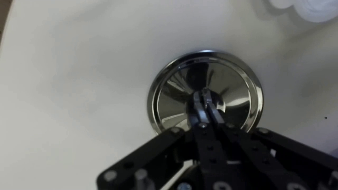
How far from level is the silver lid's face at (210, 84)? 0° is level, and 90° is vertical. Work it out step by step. Normal (right, down, forward): [-0.07, 0.34, -0.94]
Up: [-0.05, 0.34, -0.94]
Result: 1°
